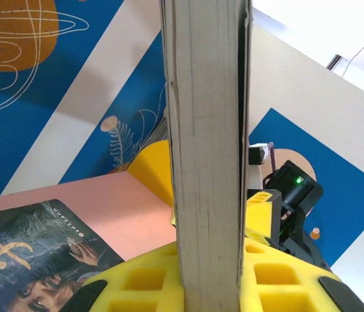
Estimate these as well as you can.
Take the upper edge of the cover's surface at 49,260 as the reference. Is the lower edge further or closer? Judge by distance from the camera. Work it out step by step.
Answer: Normal (right, down, forward): x=0.65, y=-0.74, z=-0.19
Result: Closer
